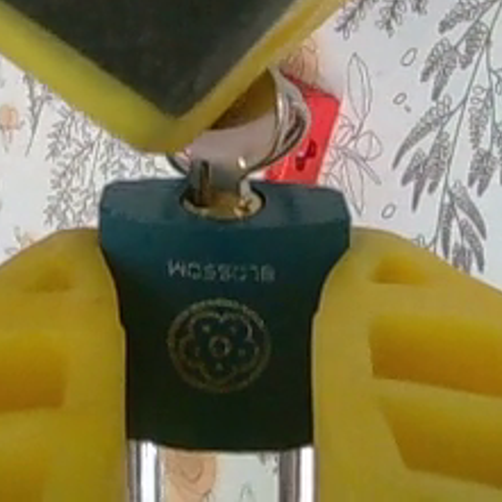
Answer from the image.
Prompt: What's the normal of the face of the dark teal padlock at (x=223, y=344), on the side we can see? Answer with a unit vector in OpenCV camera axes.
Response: x=0.05, y=0.46, z=-0.88

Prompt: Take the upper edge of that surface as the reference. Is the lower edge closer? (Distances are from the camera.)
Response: No

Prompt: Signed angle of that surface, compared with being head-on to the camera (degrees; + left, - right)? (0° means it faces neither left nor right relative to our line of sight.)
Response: -1

